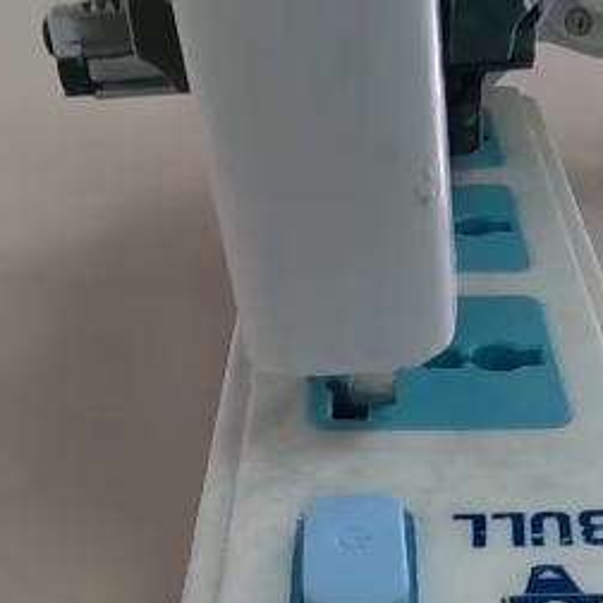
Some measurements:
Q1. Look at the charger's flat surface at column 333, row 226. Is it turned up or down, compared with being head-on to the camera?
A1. down

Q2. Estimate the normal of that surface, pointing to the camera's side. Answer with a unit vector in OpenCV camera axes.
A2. x=0.01, y=0.57, z=-0.82

